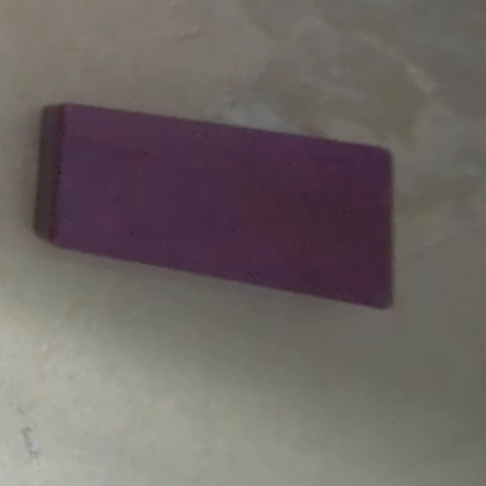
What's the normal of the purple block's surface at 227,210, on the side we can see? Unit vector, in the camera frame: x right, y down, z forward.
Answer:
(0.44, 0.11, -0.89)
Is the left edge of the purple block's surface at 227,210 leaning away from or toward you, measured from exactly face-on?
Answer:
Toward
